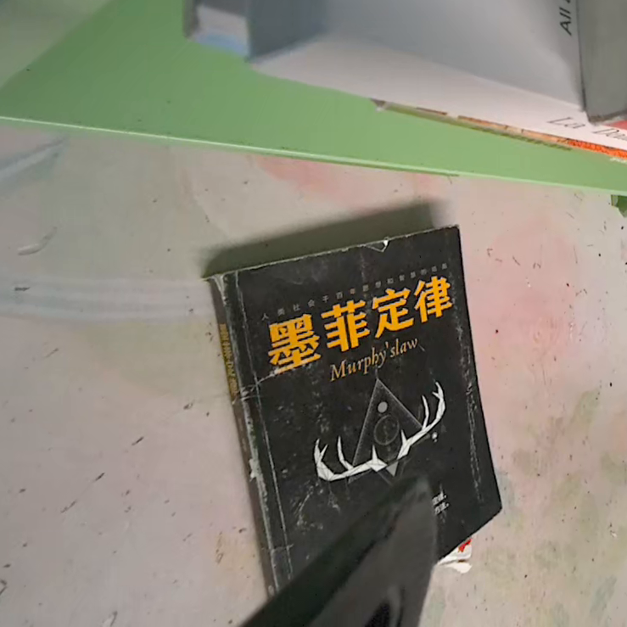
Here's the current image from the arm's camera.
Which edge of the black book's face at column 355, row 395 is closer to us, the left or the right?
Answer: left
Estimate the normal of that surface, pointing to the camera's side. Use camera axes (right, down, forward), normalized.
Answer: x=0.42, y=0.01, z=-0.91
